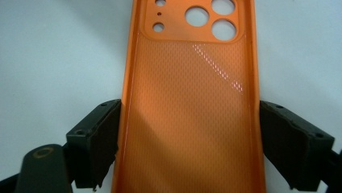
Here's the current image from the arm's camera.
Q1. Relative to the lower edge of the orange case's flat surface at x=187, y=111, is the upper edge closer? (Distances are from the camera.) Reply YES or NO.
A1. NO

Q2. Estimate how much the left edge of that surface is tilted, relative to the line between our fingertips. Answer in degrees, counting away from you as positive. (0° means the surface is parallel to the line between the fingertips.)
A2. 1

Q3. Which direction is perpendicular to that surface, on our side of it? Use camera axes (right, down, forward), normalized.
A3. (-0.01, -0.26, -0.97)

